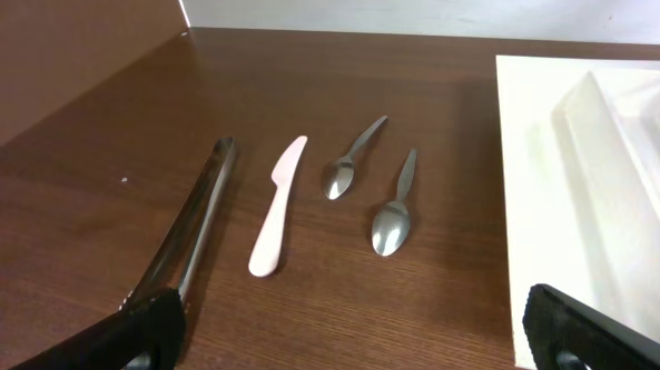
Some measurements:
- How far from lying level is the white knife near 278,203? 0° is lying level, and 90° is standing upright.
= 1°
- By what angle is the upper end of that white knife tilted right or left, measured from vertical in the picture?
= Right by 13°
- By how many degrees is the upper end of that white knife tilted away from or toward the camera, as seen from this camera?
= Away by 45°
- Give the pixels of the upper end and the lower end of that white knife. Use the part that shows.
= 295,133 and 261,277
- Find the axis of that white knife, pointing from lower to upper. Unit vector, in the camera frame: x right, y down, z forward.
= [0.06, -0.68, 0.73]
